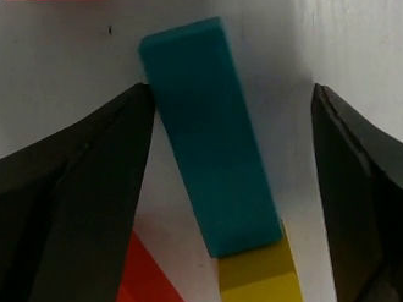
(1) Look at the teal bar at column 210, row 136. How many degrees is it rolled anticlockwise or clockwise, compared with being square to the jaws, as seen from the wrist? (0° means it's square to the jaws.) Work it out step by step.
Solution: Ends: upper column 177, row 27; lower column 245, row 253
Axis, lower to upper (right, down, forward): x=-0.28, y=-0.86, z=-0.42
Fingers: x=0.06, y=-0.89, z=0.44
Result: 18 degrees anticlockwise.
